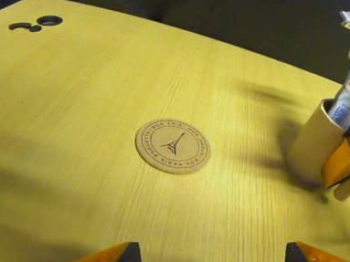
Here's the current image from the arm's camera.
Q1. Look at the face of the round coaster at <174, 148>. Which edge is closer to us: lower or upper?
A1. Lower

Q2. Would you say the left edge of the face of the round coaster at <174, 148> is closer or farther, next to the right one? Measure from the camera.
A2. Closer

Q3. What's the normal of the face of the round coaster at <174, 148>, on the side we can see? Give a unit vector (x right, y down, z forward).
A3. [0.23, -0.69, -0.69]

